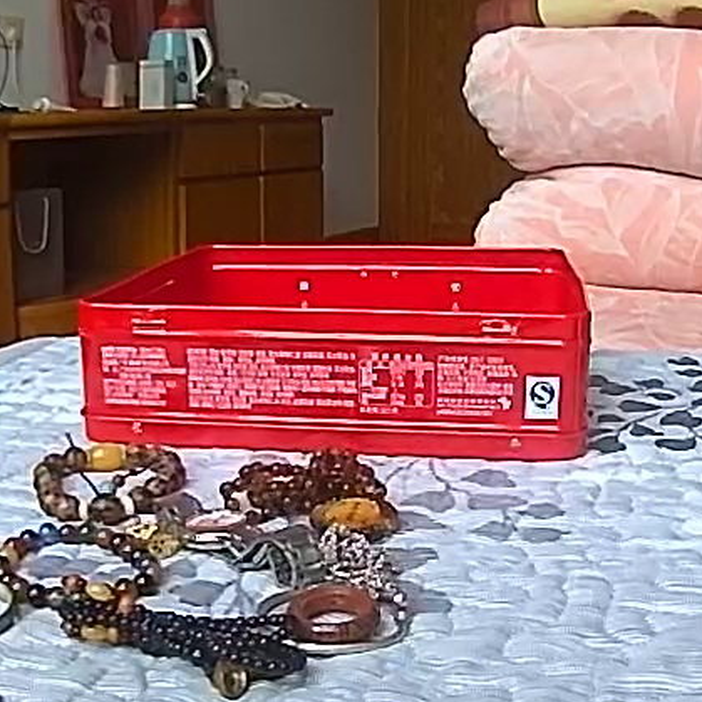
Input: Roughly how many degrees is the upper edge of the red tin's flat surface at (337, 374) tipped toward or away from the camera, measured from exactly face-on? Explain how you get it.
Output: Normal (right, down, forward): [-0.14, 0.22, -0.97]
Result: 14 deg toward the camera
